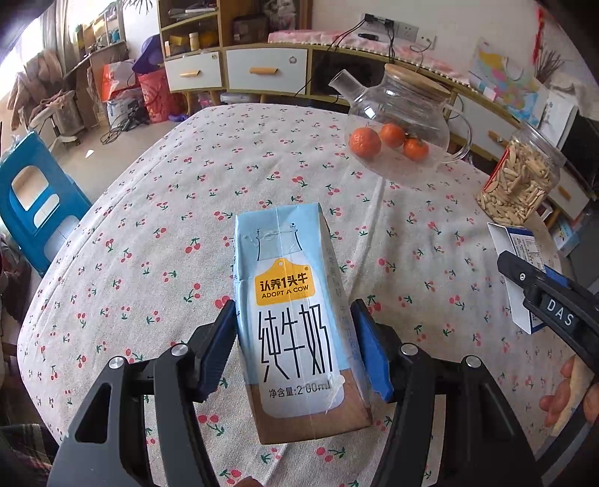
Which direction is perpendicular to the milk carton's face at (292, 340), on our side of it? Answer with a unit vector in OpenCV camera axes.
[-0.05, -0.56, -0.83]
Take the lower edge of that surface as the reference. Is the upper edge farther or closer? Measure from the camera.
Farther
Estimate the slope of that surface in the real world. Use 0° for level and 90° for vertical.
6°
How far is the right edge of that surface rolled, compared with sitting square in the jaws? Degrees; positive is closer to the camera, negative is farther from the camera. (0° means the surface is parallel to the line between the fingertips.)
5
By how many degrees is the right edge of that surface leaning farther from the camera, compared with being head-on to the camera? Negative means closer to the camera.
-4
